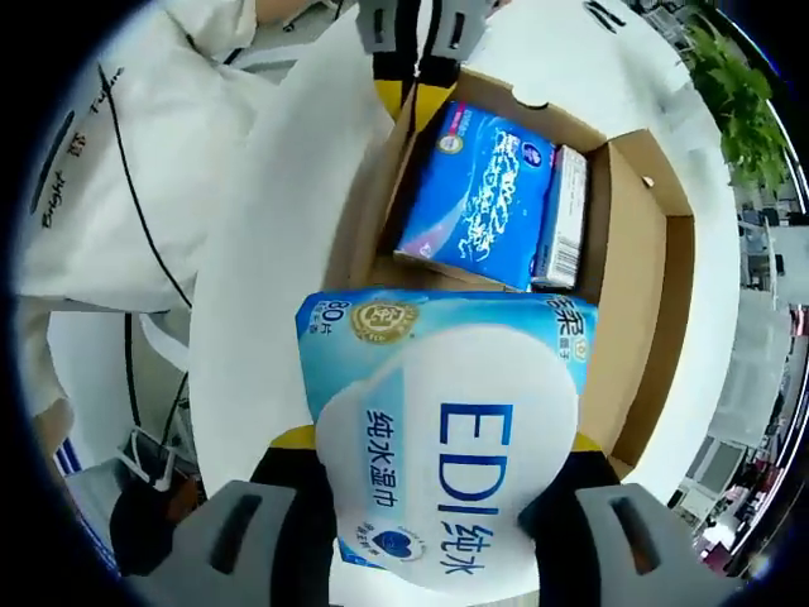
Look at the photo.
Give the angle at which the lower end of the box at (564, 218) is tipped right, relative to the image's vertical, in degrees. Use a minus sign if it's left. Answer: -8
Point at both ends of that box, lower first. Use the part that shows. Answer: (550, 289) and (570, 147)
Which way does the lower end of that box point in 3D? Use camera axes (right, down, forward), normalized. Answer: x=-0.26, y=0.97, z=0.05
